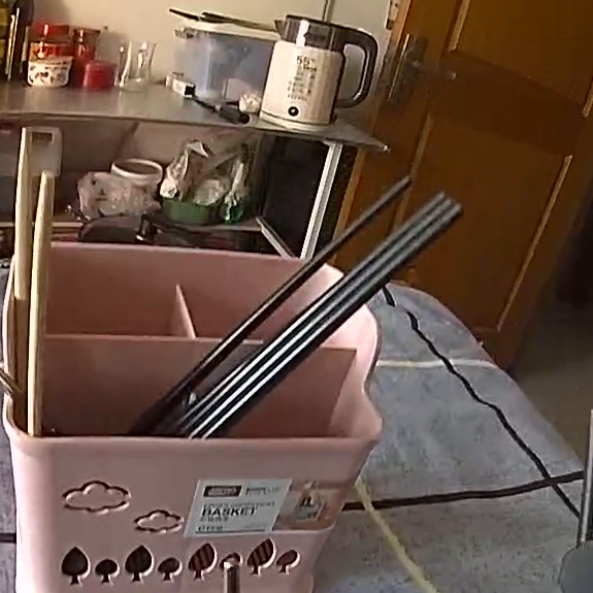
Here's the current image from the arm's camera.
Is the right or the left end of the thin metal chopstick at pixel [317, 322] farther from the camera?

The left end

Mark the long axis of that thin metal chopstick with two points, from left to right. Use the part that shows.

[180, 447] and [456, 201]

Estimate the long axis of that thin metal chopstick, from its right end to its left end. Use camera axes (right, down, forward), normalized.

x=-0.71, y=0.67, z=0.22

